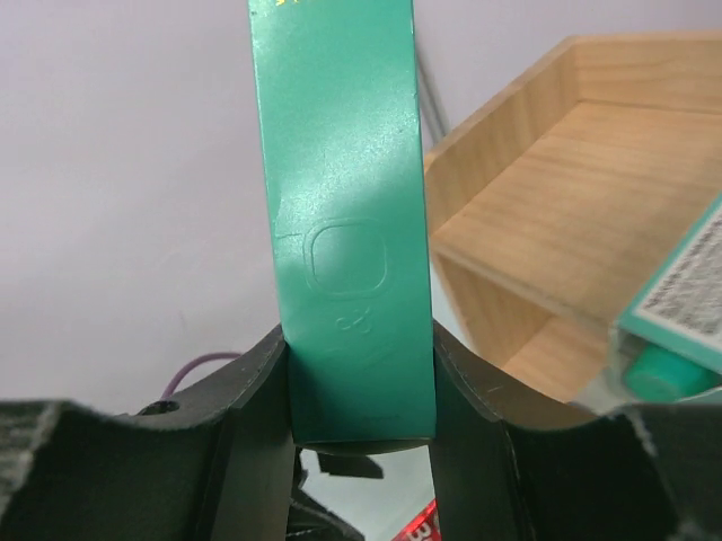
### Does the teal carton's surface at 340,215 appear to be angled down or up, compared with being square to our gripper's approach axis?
up

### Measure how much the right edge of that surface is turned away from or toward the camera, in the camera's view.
toward by 4°

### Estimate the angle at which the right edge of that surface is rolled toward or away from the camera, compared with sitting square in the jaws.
0°

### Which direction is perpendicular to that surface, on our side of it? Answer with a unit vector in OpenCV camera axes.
x=-0.02, y=0.10, z=-1.00

